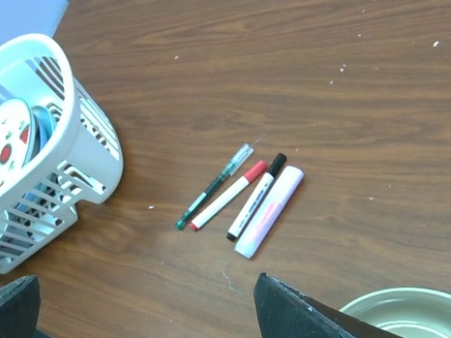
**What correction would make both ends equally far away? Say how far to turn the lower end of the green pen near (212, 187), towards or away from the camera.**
Turn it 8° away from the camera

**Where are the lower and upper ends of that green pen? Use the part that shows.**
(176, 227) and (251, 145)

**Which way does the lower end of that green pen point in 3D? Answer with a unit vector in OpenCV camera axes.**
x=-0.66, y=0.72, z=-0.18

